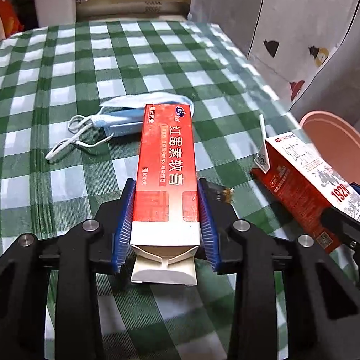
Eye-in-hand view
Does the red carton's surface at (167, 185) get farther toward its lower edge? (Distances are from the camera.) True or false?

false

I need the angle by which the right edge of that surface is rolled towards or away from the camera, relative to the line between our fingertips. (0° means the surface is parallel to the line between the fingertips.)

2° towards the camera

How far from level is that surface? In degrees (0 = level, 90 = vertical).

10°

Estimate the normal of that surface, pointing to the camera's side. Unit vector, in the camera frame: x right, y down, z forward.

x=0.03, y=-0.52, z=-0.85

